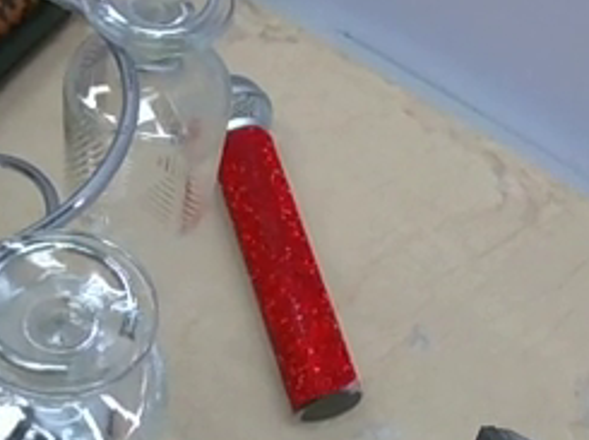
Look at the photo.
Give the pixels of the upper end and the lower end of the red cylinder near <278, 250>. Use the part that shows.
<226, 79> and <329, 419>
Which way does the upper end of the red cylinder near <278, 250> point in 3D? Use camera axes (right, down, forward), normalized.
[-0.26, -0.82, 0.51]
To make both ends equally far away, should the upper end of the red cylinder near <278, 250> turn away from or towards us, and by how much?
Turn it 31 degrees towards us
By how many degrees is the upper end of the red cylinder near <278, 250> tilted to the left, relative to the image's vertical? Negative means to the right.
17
